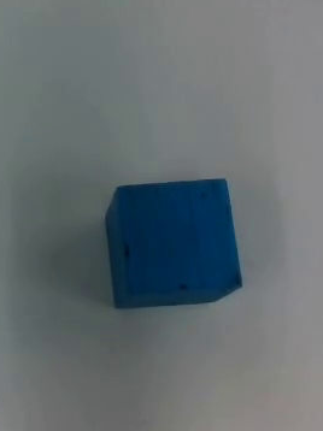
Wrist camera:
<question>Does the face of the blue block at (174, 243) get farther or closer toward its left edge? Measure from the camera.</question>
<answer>Closer.</answer>
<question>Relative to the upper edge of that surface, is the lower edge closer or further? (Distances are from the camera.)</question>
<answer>Closer.</answer>
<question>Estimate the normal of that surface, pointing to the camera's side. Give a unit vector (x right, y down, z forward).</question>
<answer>x=0.18, y=-0.26, z=-0.95</answer>
